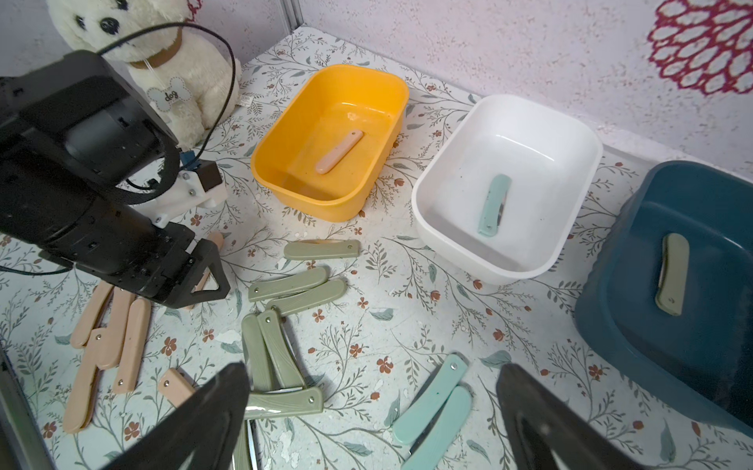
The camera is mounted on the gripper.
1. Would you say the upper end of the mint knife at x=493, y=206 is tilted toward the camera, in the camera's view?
no
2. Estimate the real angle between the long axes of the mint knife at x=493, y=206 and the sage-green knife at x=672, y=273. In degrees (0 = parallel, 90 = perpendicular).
6°
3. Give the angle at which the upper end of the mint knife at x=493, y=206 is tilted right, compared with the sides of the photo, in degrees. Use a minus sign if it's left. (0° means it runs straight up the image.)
16
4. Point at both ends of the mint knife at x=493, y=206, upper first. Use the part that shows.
x=502, y=174 and x=484, y=237
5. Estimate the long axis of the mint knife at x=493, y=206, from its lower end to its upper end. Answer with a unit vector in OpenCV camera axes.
x=0.42, y=-0.80, z=0.43
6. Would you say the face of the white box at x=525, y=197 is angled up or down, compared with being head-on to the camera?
up
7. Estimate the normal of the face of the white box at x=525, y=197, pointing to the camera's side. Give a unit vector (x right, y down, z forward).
x=-0.05, y=-0.45, z=-0.89
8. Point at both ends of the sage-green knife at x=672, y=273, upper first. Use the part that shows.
x=677, y=232 and x=668, y=315
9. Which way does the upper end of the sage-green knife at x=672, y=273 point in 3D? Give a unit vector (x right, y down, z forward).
x=0.51, y=-0.77, z=0.37
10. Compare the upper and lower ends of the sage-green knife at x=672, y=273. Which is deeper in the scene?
upper
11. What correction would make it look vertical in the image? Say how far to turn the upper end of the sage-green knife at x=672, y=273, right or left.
turn it left by 6°
